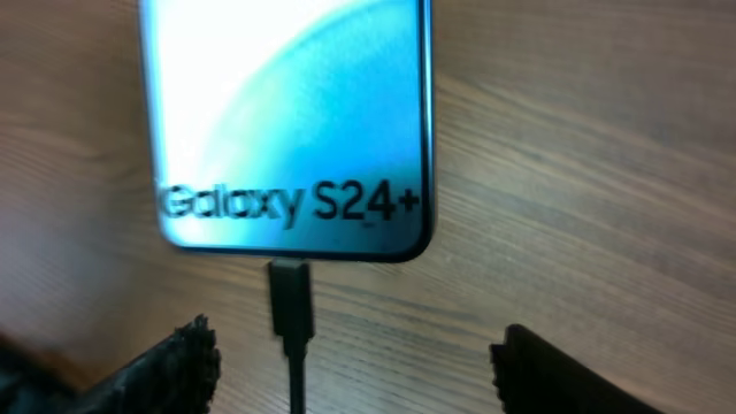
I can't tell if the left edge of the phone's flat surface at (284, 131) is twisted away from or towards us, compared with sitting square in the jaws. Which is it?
Away
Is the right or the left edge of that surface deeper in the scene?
Left
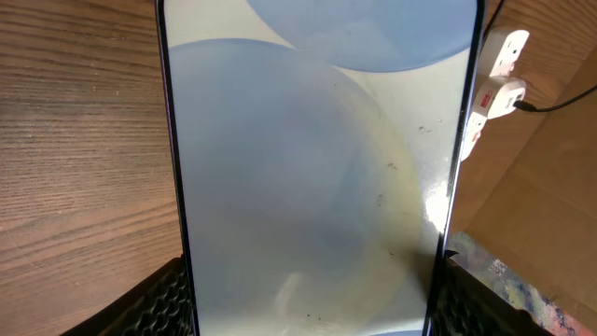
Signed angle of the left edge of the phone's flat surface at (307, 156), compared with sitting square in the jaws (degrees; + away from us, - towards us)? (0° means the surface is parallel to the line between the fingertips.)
0
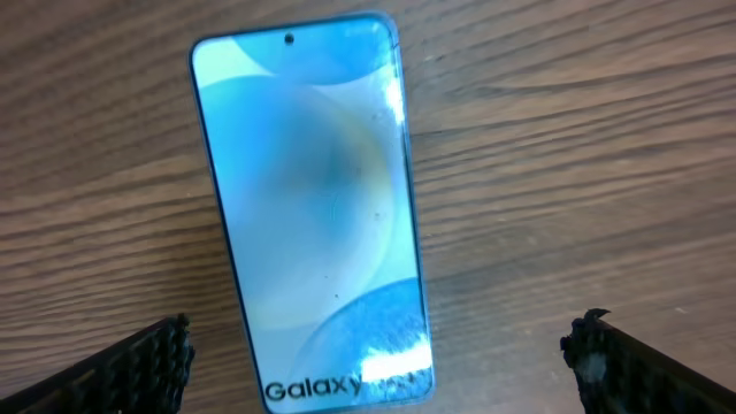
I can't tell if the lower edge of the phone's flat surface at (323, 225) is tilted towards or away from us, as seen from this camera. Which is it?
Away
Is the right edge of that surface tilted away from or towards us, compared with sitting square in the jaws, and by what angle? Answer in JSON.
{"direction": "away", "degrees": 2}
